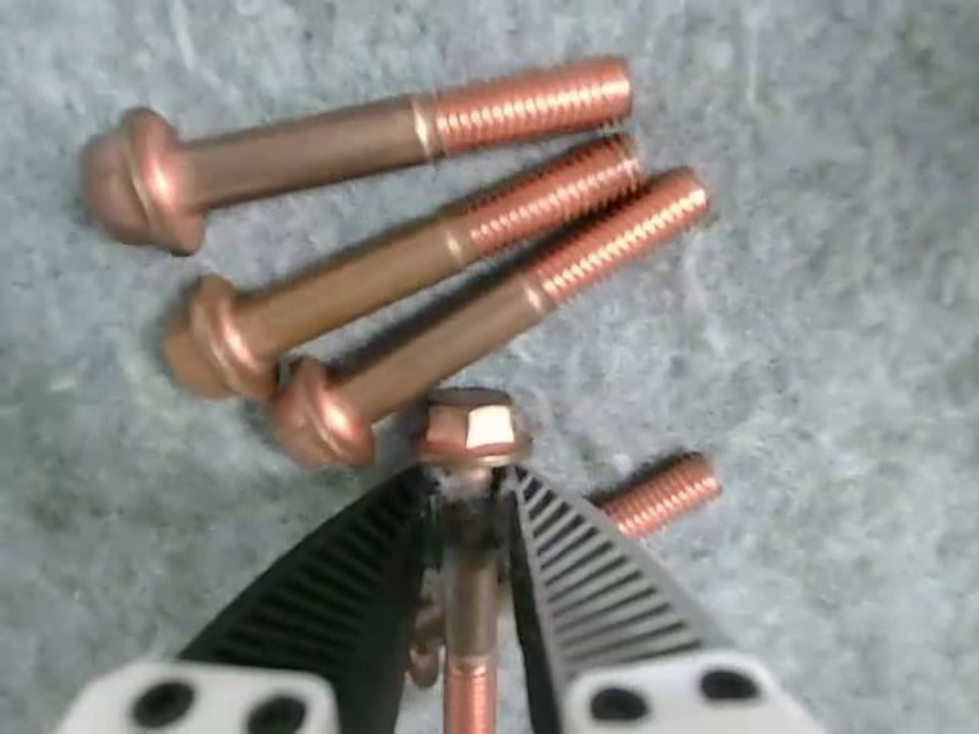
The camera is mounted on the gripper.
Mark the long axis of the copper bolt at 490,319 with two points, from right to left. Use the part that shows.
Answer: 701,183 and 285,450
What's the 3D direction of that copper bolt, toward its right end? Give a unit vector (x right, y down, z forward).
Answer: (0.83, -0.52, -0.18)
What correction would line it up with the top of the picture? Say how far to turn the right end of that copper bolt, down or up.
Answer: turn it down by 33 deg
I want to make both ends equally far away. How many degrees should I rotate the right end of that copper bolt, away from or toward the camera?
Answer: turn it away from the camera by 9 deg
